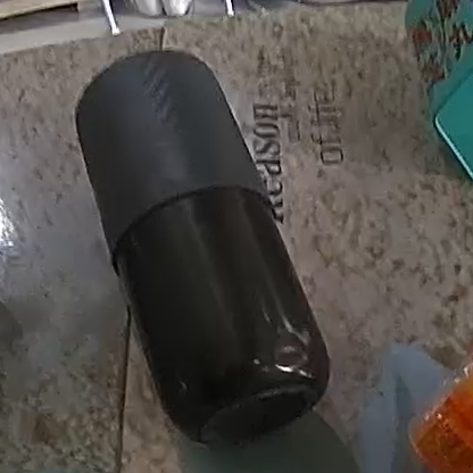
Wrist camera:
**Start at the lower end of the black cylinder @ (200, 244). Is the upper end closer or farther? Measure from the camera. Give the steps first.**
Ends: upper (136, 52); lower (265, 437)
Axis, lower to upper (right, down, forward): (-0.30, -0.82, 0.48)
Result: farther

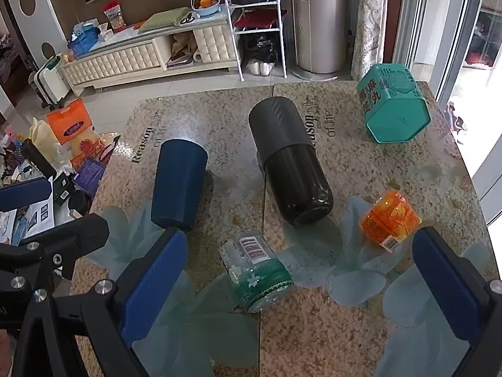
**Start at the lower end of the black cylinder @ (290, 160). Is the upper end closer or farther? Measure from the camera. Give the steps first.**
Ends: upper (269, 97); lower (311, 223)
Axis, lower to upper (right, down, forward): (-0.22, -0.88, 0.42)
Result: farther

